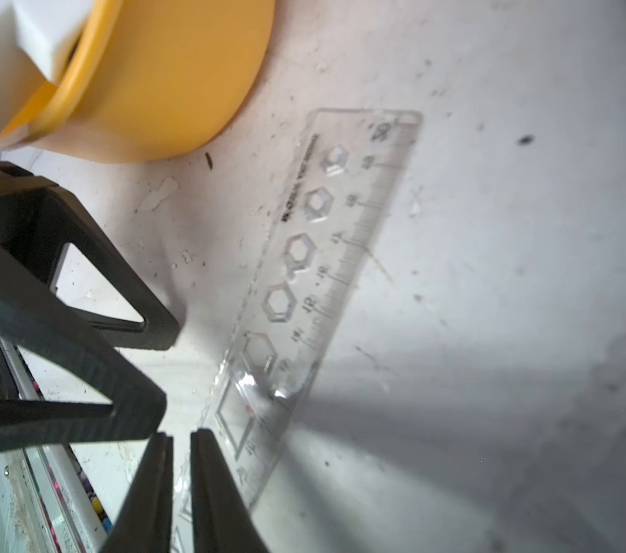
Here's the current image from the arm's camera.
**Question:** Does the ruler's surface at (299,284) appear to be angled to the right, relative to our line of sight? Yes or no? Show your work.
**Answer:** Normal (right, down, forward): [-0.45, -0.07, -0.89]
Result: no

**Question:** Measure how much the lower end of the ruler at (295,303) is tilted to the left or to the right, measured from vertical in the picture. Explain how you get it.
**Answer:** Ends: lower (217,485); upper (380,105)
Result: 23° left

